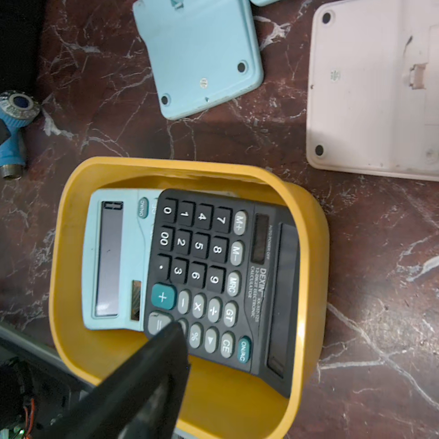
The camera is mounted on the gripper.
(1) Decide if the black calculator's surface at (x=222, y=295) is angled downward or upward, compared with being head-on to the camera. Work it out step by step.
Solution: Normal (right, down, forward): x=-0.57, y=0.09, z=-0.82
Result: Down.
